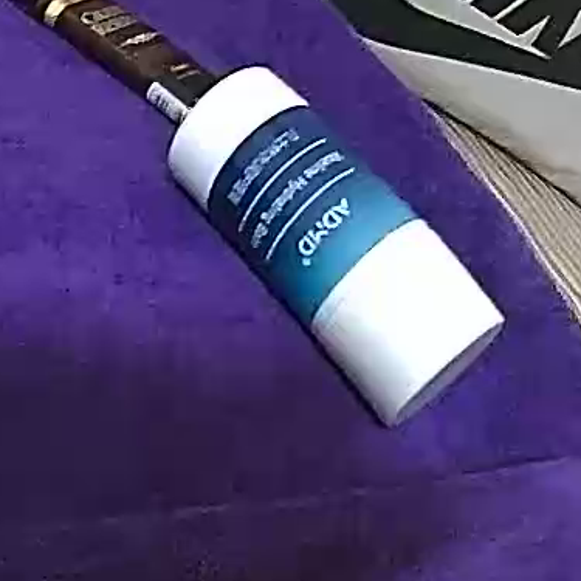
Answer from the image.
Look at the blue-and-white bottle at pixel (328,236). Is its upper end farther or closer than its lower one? farther
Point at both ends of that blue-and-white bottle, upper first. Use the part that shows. (191,103) and (453,381)
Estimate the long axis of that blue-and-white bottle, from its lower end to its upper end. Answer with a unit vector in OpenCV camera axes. [-0.66, -0.71, 0.26]
